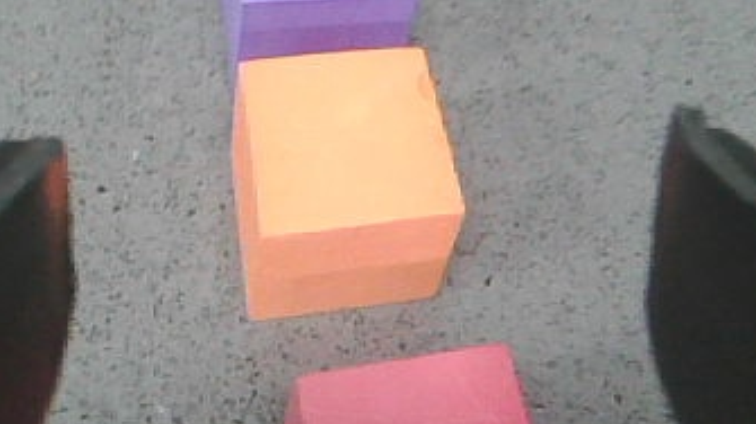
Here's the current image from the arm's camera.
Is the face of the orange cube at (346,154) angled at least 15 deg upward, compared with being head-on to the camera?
Yes.
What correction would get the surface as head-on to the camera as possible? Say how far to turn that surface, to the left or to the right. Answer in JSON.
{"turn": "left", "degrees": 8}
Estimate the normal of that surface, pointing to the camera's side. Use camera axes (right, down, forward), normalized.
x=0.14, y=-0.44, z=-0.89
